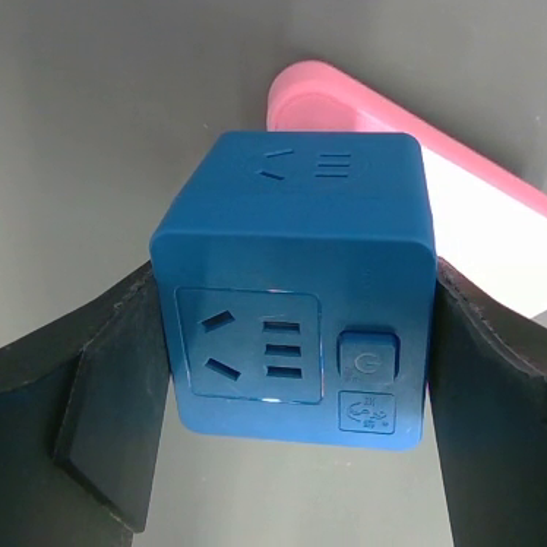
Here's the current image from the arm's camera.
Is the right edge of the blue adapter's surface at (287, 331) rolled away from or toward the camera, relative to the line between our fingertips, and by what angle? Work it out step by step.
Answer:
Normal (right, down, forward): x=-0.16, y=0.51, z=-0.84
Line between the fingertips: x=1.00, y=0.00, z=-0.06
Result: 7 degrees toward
